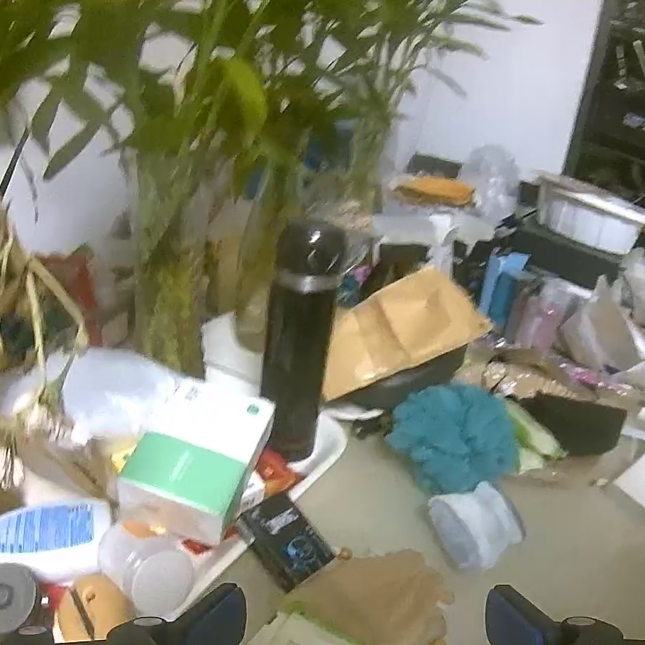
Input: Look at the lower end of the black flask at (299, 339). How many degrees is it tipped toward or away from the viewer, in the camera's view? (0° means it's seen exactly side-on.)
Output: away from the viewer by 27°
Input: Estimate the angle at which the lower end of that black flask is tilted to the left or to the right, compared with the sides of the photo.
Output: to the left by 5°
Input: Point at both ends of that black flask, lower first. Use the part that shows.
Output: (290, 460) and (311, 219)
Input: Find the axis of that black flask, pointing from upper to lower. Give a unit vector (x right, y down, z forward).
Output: x=-0.10, y=0.92, z=0.39
